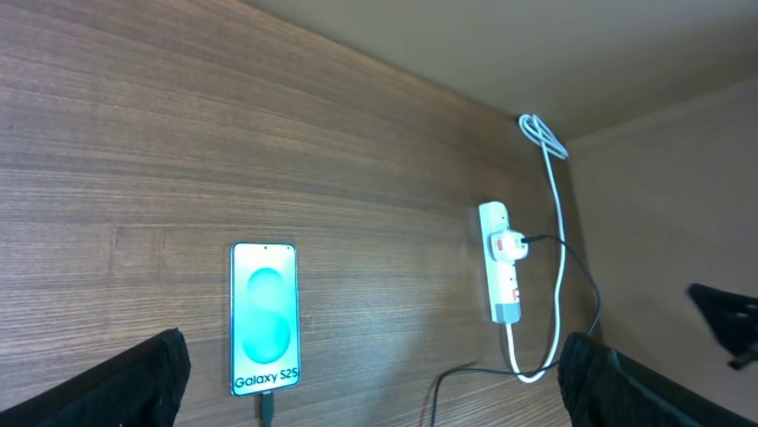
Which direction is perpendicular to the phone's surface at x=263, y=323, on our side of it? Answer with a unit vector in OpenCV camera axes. x=0.60, y=-0.22, z=-0.77
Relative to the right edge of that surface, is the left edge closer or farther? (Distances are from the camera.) Closer
